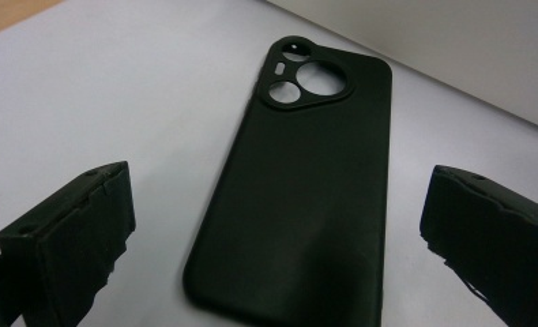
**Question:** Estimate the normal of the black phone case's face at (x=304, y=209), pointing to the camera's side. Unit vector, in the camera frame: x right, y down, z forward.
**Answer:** x=0.11, y=-0.51, z=-0.86

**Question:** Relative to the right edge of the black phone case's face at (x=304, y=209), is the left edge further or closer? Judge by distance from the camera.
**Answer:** closer

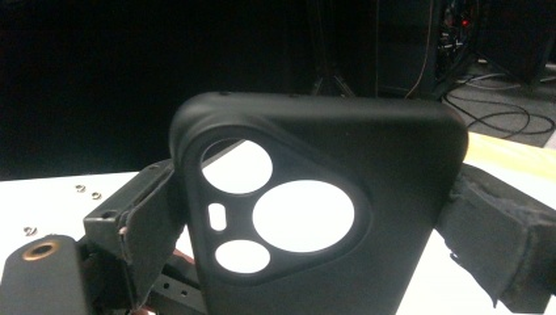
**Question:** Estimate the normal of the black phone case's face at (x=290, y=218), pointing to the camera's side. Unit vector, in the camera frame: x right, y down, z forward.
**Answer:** x=0.02, y=0.43, z=-0.90

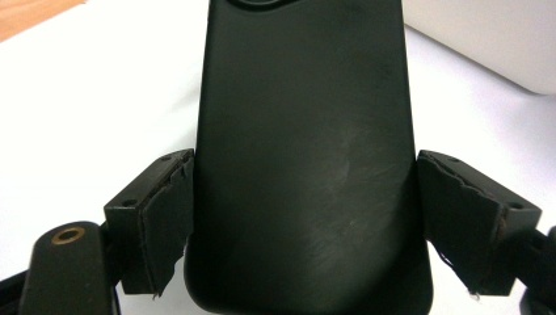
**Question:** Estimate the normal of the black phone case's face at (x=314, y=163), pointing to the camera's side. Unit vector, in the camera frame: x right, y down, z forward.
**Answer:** x=0.03, y=-0.24, z=-0.97

